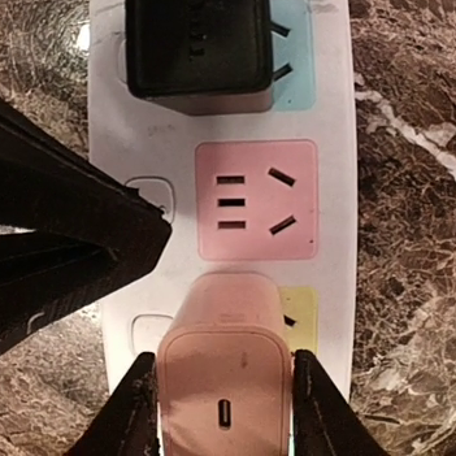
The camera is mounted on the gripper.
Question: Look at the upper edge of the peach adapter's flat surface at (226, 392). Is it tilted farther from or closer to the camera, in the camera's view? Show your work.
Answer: Normal (right, down, forward): x=-0.03, y=0.07, z=-1.00
Result: Closer

